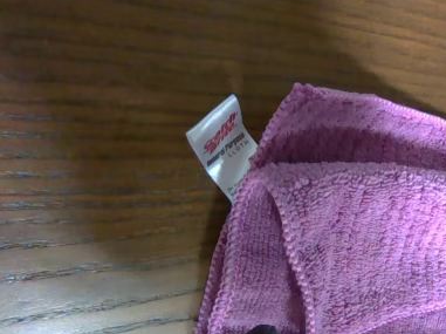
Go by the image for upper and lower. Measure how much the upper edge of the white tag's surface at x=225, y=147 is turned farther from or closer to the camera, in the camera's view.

Closer by 1 degree

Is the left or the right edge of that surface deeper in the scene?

Right

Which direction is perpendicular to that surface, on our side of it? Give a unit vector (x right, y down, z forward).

x=0.19, y=0.06, z=-0.98

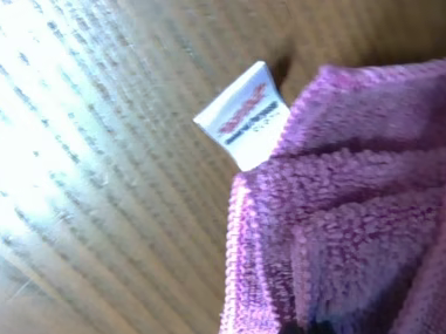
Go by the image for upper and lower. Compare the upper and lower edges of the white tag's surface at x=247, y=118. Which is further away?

Lower

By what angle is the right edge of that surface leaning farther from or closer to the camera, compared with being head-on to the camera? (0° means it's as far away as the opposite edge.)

Closer by 2 degrees

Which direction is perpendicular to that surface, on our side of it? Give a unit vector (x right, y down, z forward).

x=-0.09, y=0.35, z=-0.93

